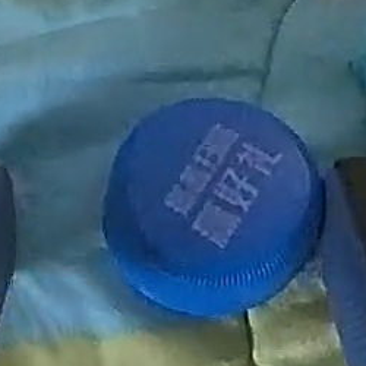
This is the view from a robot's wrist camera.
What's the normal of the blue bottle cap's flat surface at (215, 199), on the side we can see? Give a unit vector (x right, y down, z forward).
[0.05, -0.36, -0.93]
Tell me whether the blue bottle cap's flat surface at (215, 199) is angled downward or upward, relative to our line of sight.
upward
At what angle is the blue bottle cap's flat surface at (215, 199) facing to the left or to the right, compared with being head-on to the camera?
to the right by 5 deg
